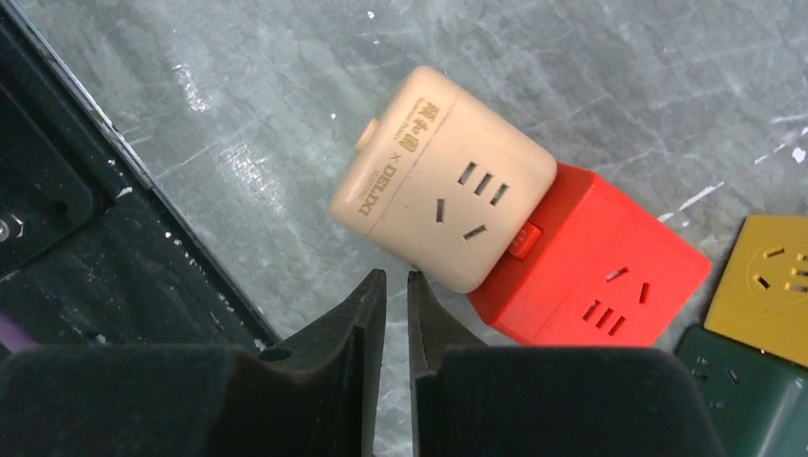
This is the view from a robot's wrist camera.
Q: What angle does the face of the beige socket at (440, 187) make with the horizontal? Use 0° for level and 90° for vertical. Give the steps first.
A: Normal (right, down, forward): x=0.07, y=0.25, z=-0.97
Up: x=0.04, y=0.20, z=-0.98
Result: 4°
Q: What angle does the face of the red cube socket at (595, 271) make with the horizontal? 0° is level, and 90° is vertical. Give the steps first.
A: Normal (right, down, forward): x=0.11, y=0.27, z=-0.96
Up: x=0.04, y=0.20, z=-0.98
Result: 6°
